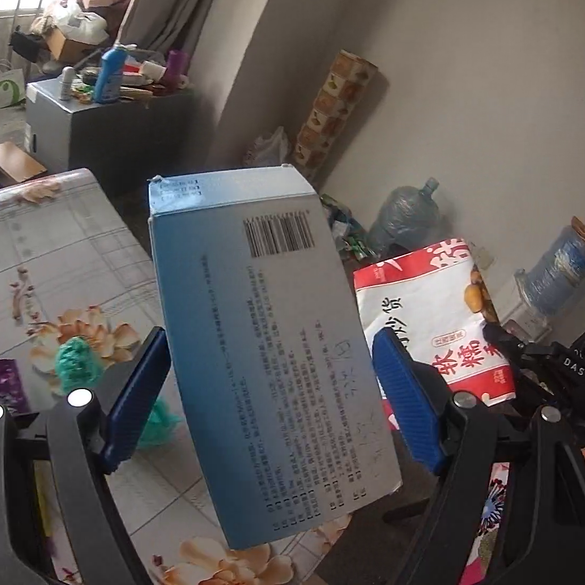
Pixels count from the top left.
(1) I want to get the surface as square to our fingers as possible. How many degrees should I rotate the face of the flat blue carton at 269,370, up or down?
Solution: turn it down by 37 degrees
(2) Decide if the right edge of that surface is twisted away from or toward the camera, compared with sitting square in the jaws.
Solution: away from the camera
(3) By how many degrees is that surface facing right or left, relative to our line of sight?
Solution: right by 14 degrees
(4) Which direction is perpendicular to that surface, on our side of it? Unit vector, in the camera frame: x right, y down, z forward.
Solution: (0.31, -0.25, -0.92)
